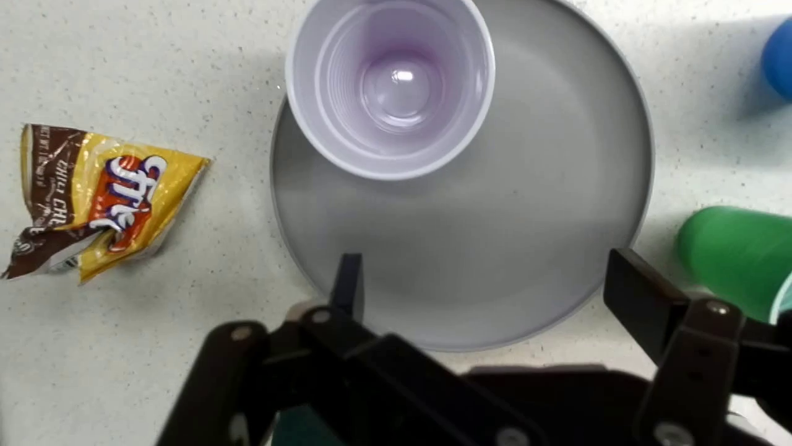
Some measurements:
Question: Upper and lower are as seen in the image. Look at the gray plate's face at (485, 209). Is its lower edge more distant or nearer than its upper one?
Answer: more distant

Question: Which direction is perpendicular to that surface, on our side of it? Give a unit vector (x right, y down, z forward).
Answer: (-0.04, 0.24, -0.97)

